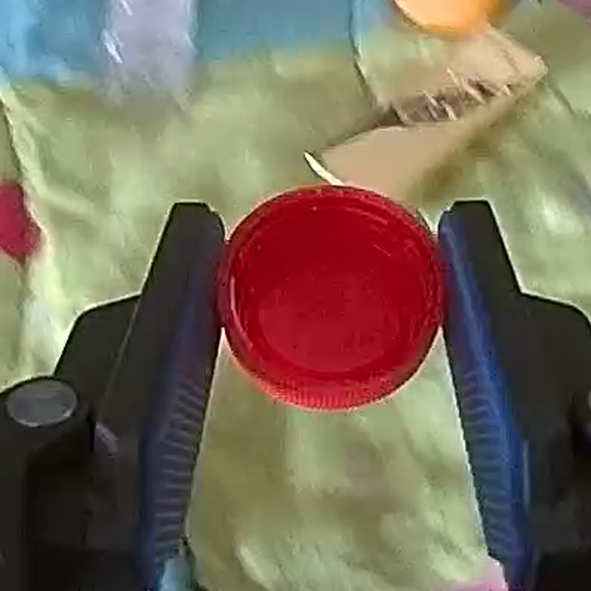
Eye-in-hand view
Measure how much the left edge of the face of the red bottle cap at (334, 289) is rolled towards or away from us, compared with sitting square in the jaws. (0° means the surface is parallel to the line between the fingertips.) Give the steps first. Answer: Normal (right, down, forward): [0.02, -0.11, -0.99]
Line between the fingertips: [1.00, 0.01, -0.03]
Result: 3 degrees towards us
